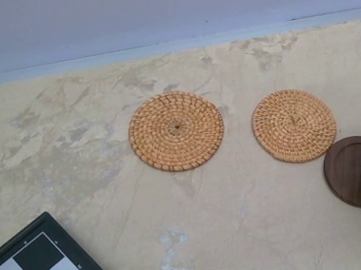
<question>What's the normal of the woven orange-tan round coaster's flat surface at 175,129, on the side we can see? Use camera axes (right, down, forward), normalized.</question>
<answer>x=-0.11, y=-0.58, z=-0.81</answer>
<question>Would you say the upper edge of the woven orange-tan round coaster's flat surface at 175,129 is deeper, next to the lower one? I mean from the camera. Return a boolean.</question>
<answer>true</answer>
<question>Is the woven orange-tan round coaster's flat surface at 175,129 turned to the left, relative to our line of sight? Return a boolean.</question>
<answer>true</answer>
